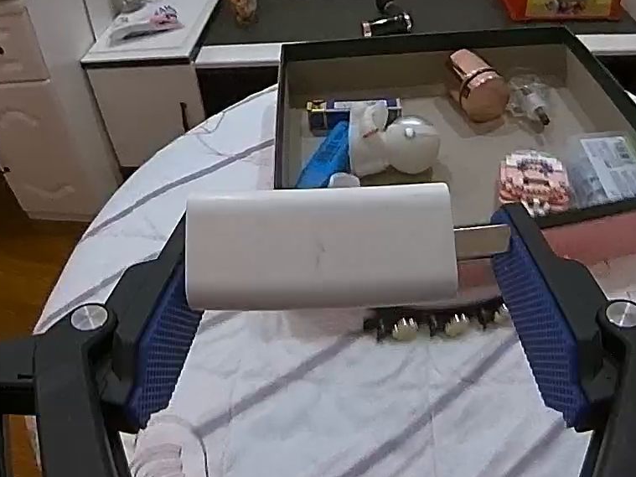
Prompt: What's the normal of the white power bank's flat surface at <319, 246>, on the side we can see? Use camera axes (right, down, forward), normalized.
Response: (0.04, -0.28, -0.96)

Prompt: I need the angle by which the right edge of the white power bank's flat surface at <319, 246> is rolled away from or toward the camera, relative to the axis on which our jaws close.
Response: 5 degrees away

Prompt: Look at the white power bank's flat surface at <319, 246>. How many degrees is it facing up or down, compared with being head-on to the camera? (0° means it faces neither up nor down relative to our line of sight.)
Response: 15 degrees up

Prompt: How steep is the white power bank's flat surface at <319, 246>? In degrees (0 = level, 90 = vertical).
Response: 25 degrees

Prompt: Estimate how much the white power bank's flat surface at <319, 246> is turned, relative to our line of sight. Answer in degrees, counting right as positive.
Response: 3

